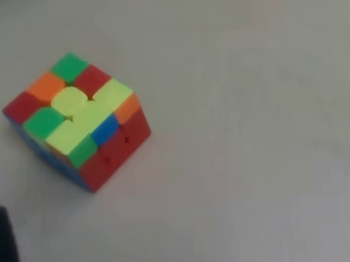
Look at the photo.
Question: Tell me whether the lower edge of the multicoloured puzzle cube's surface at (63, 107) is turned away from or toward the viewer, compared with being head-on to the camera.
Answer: Toward

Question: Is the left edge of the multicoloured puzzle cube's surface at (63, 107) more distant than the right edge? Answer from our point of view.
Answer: Yes

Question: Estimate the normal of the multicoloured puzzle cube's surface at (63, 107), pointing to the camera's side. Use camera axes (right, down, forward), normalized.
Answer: [-0.18, -0.52, -0.84]

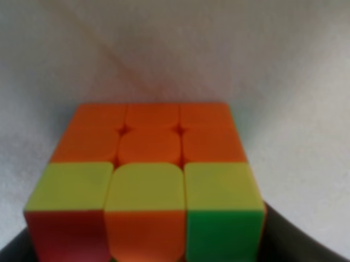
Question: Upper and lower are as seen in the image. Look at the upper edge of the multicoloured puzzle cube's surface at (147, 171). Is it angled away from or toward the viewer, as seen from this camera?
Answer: Away

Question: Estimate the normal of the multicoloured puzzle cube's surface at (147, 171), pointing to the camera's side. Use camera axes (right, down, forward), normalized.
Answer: [0.01, -0.84, -0.54]

